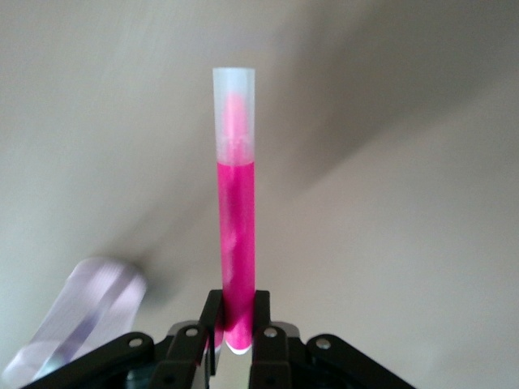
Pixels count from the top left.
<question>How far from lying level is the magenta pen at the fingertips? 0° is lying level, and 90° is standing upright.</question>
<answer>19°.</answer>
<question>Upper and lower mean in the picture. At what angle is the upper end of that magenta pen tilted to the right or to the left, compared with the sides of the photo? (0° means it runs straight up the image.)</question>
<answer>To the left by 1°.</answer>
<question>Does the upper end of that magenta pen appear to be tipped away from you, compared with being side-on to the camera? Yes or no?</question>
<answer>No.</answer>
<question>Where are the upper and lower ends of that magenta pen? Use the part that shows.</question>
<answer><233, 68> and <239, 353></answer>
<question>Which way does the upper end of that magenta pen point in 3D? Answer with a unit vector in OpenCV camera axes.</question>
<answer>(0.00, -0.95, -0.31)</answer>
